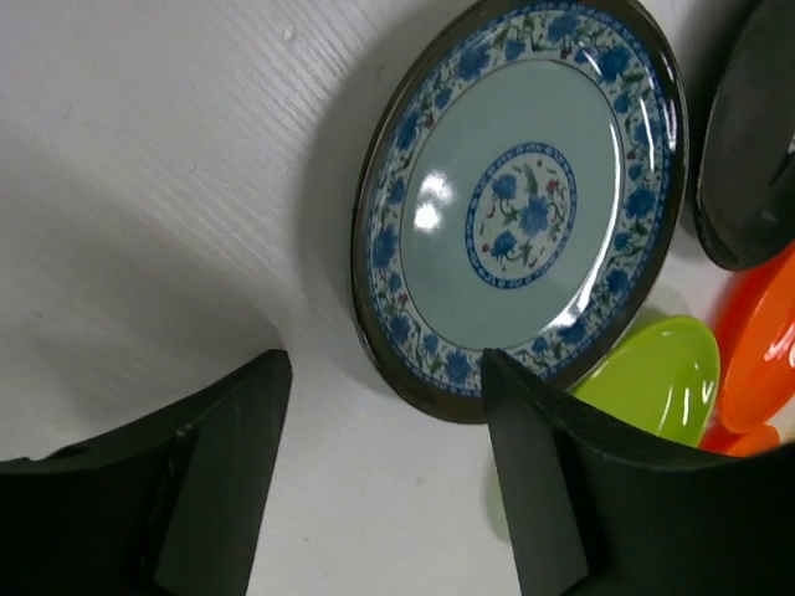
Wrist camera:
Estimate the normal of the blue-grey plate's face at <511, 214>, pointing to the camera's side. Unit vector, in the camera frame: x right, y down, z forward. (0.49, 0.34, -0.80)
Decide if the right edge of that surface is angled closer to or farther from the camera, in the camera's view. Farther from the camera.
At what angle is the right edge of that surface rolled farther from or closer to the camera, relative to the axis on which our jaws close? Farther from the camera by 30 deg.
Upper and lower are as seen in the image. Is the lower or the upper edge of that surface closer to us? The upper edge.
